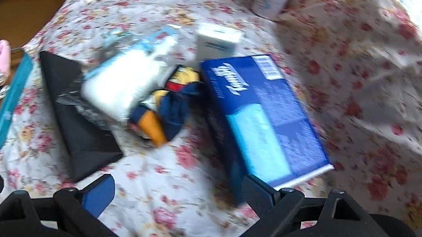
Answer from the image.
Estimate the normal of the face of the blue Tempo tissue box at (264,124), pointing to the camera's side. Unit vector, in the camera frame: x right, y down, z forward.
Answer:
(0.12, -0.51, -0.85)
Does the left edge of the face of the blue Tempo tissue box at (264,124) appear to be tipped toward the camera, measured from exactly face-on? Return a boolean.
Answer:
True
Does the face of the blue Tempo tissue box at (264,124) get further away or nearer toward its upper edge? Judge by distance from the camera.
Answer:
Further away.
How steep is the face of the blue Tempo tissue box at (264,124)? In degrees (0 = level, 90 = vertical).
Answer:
1 degree.
